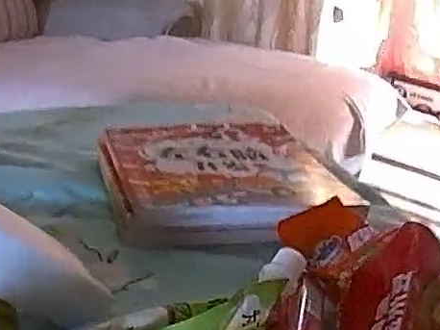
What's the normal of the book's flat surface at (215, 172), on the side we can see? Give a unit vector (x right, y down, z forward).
[0.11, -0.94, -0.33]

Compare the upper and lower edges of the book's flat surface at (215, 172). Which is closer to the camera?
Lower.

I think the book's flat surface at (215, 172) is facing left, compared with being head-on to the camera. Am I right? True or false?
False.

